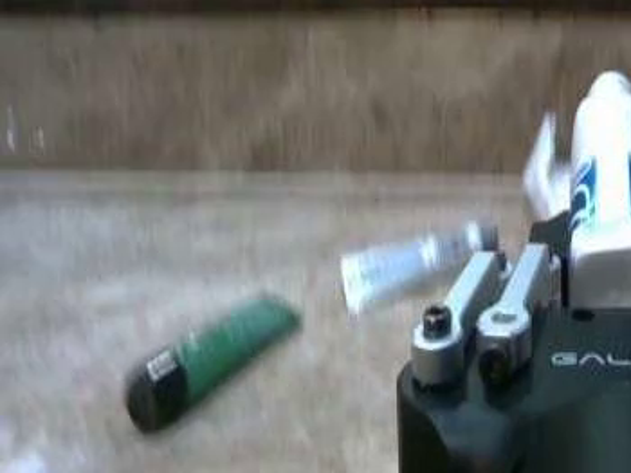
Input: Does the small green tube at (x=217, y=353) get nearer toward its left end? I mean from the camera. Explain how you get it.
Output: Ends: left (x=129, y=414); right (x=292, y=300)
Axis, right to left (right, down, forward): [-0.61, 0.26, -0.75]
Result: yes
